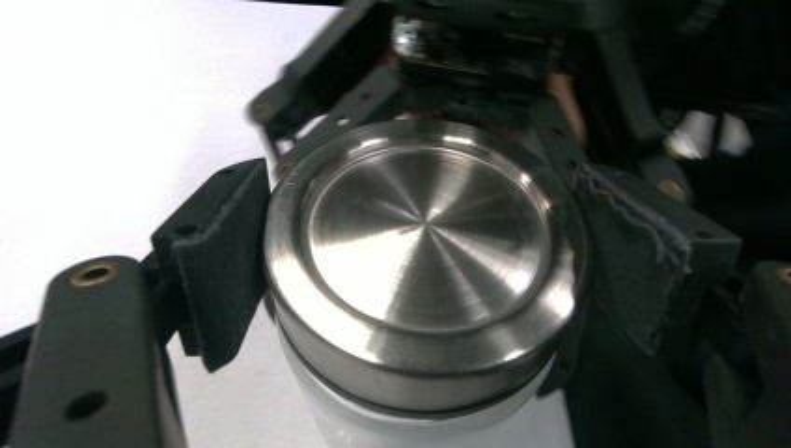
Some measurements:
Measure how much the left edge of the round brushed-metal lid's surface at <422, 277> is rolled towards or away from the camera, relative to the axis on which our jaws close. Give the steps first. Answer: Normal (right, down, forward): (0.01, -0.56, -0.83)
Line between the fingertips: (1.00, 0.00, 0.00)
Result: towards the camera by 1 deg
